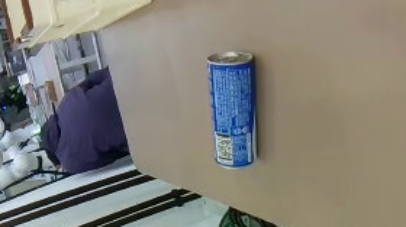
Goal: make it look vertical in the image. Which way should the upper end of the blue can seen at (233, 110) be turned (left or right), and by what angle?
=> Turn it right by 2 deg
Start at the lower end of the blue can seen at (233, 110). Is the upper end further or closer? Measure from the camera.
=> Closer
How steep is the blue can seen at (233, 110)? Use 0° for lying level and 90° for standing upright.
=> 1 deg
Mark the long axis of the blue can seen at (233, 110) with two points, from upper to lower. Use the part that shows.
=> (232, 52) and (235, 168)
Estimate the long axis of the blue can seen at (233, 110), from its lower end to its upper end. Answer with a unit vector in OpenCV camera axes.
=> [-0.05, -0.93, -0.35]
